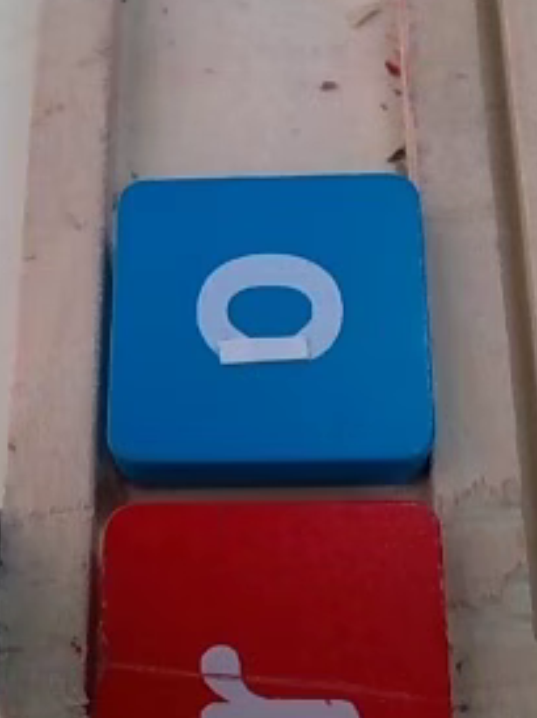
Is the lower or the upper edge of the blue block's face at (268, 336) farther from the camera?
Upper

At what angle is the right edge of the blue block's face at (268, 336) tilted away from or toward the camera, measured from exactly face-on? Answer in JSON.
{"direction": "none", "degrees": 0}

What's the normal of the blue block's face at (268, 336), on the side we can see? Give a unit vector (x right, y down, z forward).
x=-0.01, y=-0.41, z=-0.91

